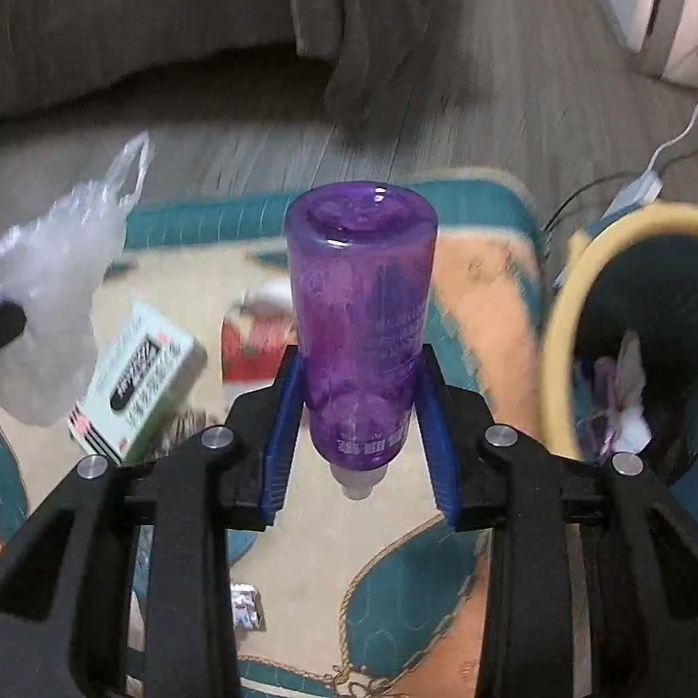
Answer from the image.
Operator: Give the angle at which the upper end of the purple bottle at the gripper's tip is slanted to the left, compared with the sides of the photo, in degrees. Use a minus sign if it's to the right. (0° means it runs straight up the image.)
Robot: 1
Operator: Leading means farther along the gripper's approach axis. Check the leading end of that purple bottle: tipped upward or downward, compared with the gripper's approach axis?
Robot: Downward
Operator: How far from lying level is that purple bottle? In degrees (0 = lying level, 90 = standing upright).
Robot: 58°
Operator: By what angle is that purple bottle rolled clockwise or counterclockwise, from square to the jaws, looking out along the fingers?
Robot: Counterclockwise by 1°
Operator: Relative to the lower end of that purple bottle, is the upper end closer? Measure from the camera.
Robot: Yes
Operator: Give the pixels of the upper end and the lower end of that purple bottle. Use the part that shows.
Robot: (358, 182) and (361, 498)
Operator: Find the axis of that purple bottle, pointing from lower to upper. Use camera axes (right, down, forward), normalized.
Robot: x=-0.02, y=-0.74, z=-0.67
